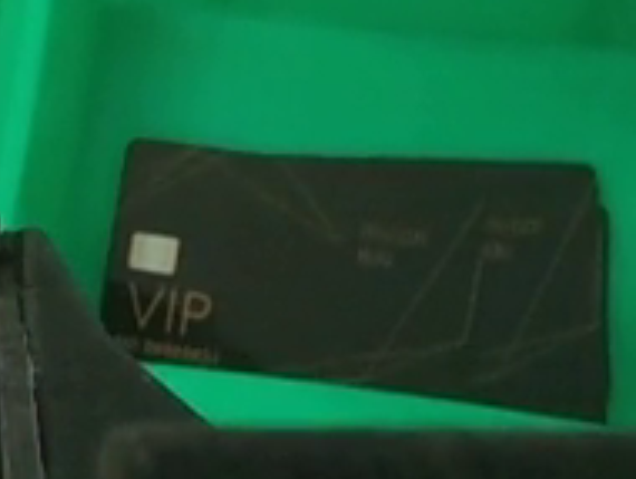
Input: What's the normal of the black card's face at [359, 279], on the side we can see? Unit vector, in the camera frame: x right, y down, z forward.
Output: x=0.01, y=-0.24, z=-0.97
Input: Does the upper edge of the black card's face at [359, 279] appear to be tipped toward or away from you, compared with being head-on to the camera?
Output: away
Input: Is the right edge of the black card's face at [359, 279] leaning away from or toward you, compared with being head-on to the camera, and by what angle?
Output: 2 degrees away
